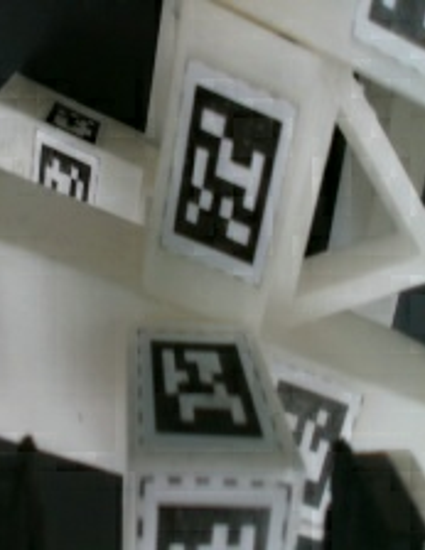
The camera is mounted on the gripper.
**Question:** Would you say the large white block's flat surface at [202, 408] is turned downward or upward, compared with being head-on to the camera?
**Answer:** up

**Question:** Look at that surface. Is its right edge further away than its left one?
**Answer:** yes

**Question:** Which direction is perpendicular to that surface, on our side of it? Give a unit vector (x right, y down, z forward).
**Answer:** [0.13, -0.92, -0.37]

